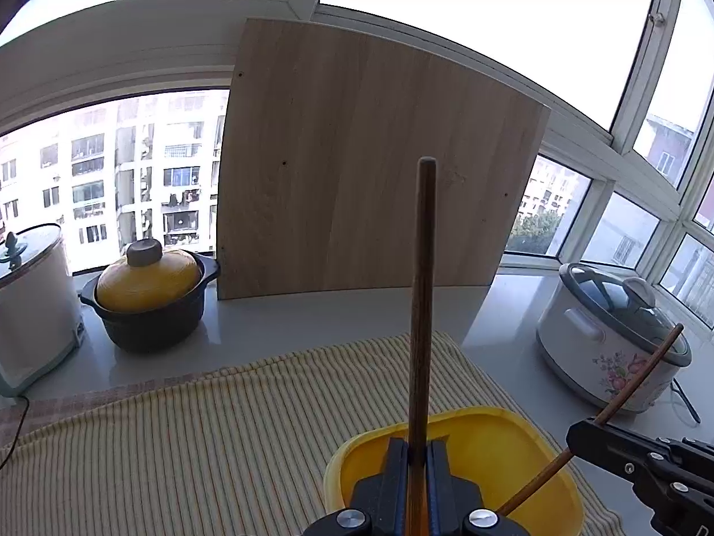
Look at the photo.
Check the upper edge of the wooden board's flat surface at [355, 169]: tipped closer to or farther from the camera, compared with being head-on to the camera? closer
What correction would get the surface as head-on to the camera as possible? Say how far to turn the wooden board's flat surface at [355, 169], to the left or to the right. turn it 21 degrees left
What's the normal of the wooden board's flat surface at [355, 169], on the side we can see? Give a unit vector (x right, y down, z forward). (0.37, 0.42, -0.83)
